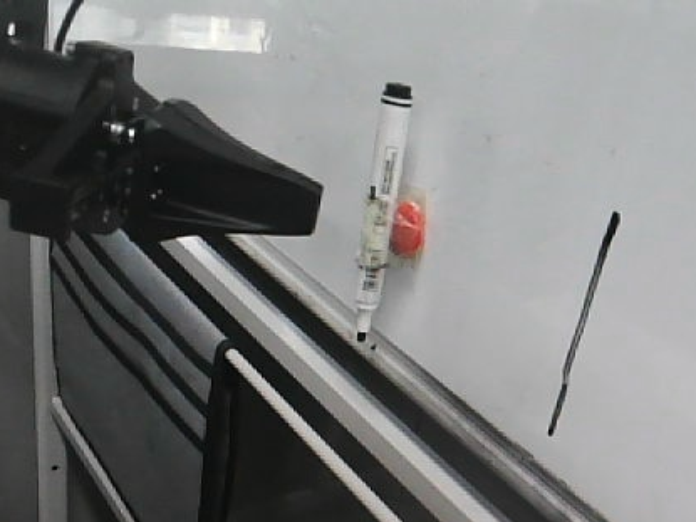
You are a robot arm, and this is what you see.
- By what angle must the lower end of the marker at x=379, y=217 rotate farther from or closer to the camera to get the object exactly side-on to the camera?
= Turn it closer to the camera by 17°
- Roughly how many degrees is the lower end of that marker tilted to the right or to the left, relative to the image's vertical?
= Left by 9°
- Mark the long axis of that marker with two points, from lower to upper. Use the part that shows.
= x=360, y=341 and x=400, y=84
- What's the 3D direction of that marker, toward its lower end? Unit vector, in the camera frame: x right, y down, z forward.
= x=-0.14, y=0.93, z=0.35
